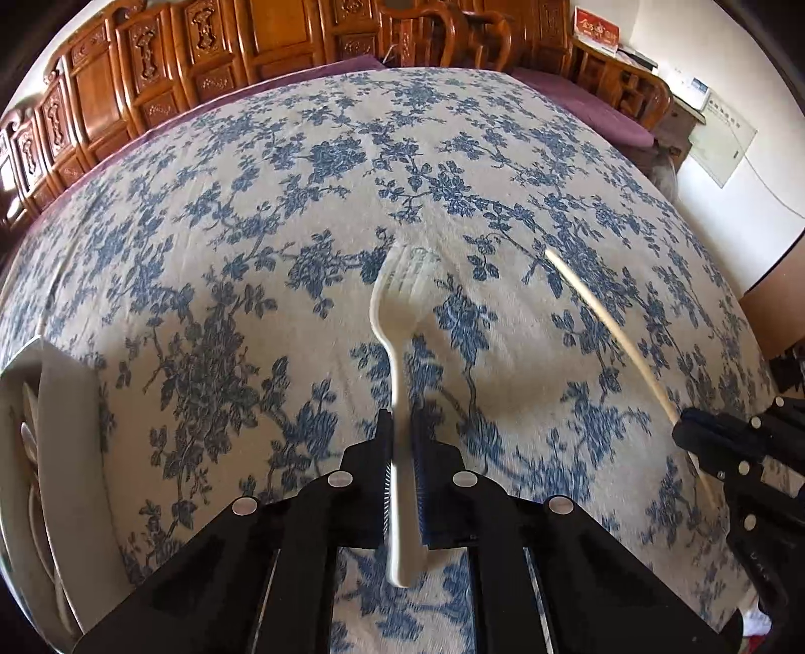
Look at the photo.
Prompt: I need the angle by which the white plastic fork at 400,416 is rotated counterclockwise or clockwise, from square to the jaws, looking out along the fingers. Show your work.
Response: Ends: upper 393,242; lower 408,586
Axis, lower to upper (right, down, forward): (-0.04, -0.85, 0.52)
Fingers: (-0.01, -0.22, 0.98)
Result: 3 degrees counterclockwise.

